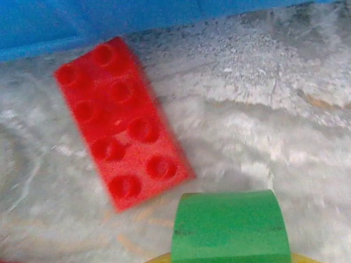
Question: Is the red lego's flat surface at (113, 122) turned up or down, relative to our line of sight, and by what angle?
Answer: Up by 12 degrees

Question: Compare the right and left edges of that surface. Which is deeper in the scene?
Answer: The left edge

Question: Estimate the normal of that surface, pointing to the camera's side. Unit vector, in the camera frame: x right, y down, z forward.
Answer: x=-0.20, y=-0.17, z=-0.96

